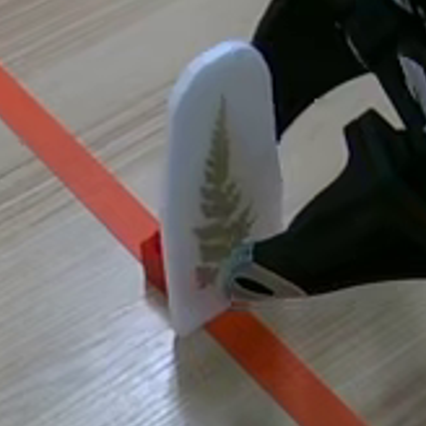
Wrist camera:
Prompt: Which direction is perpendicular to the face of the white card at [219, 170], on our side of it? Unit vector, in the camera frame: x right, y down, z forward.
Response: x=0.55, y=0.48, z=-0.68

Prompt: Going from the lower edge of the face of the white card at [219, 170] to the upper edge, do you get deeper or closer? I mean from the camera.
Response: closer

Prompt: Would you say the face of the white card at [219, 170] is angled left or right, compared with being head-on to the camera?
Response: right

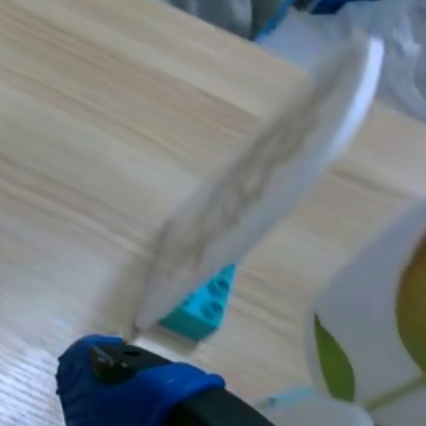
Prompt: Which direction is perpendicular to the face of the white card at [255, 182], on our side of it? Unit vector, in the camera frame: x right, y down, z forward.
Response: x=-0.83, y=-0.48, z=-0.27

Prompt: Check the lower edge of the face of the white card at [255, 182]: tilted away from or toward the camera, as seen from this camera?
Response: toward

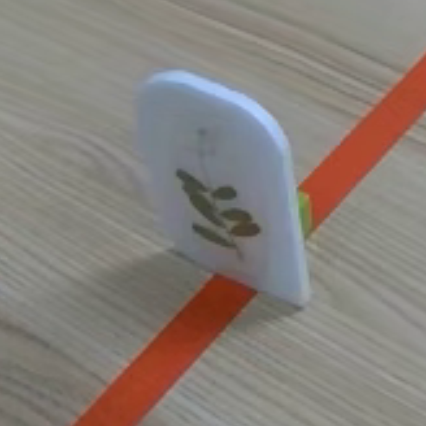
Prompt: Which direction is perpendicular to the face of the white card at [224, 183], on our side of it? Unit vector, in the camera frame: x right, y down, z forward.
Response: x=-0.53, y=0.66, z=-0.54

